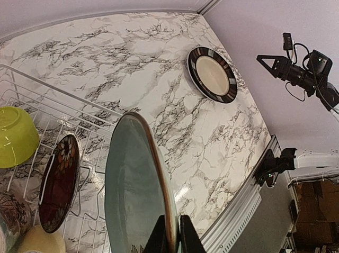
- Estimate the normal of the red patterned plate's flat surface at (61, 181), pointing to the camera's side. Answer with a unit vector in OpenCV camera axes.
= (-0.47, -0.47, -0.74)
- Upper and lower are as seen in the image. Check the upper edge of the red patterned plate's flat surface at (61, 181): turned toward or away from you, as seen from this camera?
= Away from me.
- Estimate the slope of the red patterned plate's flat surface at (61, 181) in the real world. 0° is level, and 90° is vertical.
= 61°.
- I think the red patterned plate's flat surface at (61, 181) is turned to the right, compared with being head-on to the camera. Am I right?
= No.
